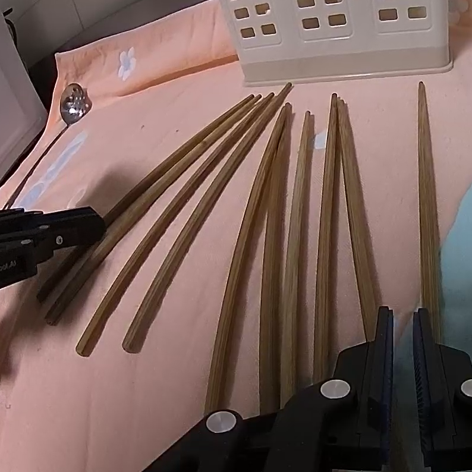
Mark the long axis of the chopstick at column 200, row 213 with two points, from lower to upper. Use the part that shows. column 128, row 352 and column 291, row 84
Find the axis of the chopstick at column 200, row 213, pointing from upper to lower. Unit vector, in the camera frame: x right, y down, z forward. [-0.42, 0.78, -0.47]
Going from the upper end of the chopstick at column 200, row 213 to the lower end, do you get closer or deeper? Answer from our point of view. Closer
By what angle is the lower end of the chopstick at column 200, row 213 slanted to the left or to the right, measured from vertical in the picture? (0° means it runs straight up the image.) Left by 31°
